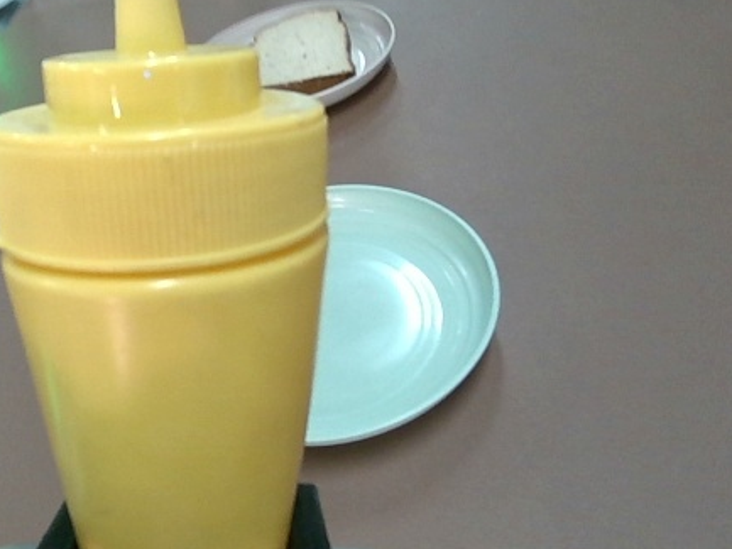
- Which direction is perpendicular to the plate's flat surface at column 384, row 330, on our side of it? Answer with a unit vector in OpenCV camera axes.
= [-0.15, -0.69, -0.70]
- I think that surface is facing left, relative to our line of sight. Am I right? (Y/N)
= Y
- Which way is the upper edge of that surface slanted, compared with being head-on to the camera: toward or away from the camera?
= away
